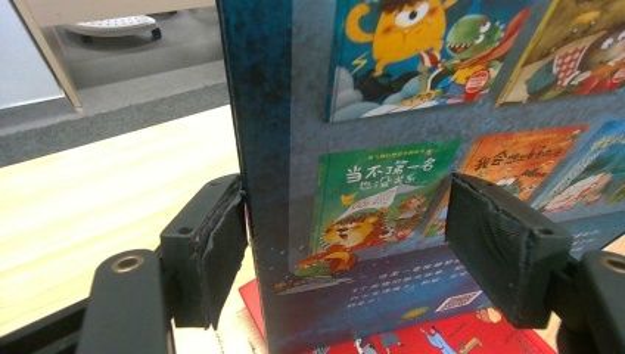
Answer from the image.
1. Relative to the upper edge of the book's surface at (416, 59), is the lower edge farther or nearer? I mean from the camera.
farther
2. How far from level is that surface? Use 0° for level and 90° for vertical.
86 degrees
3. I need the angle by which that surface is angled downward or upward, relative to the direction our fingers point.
28 degrees down
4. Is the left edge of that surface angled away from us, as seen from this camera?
nope
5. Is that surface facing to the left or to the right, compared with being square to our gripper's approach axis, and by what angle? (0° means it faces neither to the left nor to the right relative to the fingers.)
15 degrees right
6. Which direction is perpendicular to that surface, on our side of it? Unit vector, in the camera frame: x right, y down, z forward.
[0.23, 0.69, -0.69]
